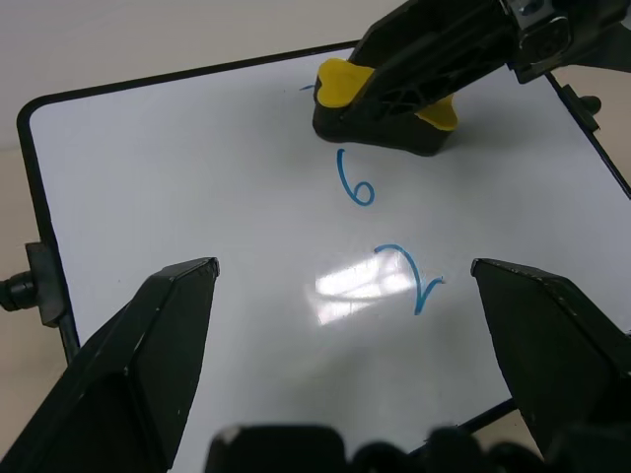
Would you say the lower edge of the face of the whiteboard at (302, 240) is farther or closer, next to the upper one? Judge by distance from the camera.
closer

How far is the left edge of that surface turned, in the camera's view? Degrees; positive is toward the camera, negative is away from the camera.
7

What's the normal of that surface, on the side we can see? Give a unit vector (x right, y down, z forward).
[0.15, -0.35, -0.93]

